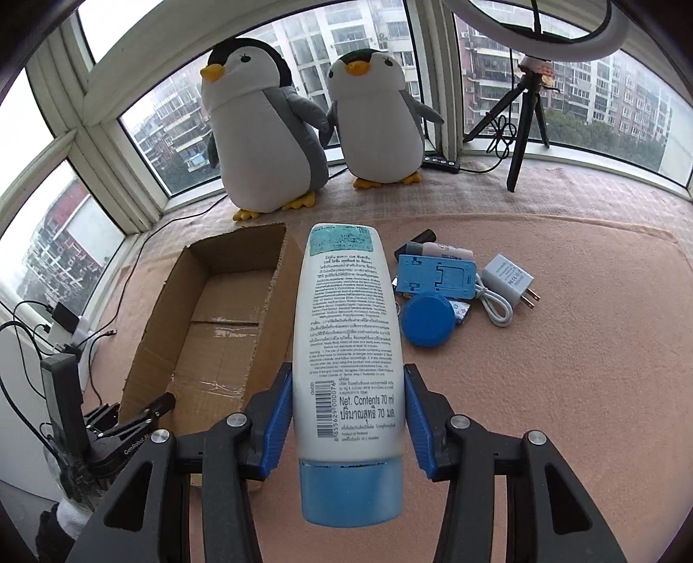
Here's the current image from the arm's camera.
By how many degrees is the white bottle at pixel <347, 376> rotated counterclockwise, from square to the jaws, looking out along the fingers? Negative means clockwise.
2
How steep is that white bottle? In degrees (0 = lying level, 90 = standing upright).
9°
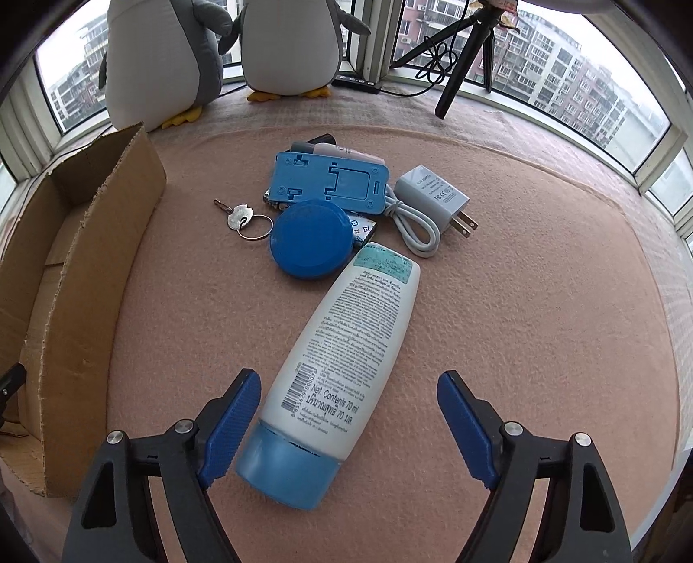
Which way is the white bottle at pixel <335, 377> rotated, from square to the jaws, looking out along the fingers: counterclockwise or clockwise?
clockwise
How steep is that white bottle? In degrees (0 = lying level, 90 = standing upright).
3°
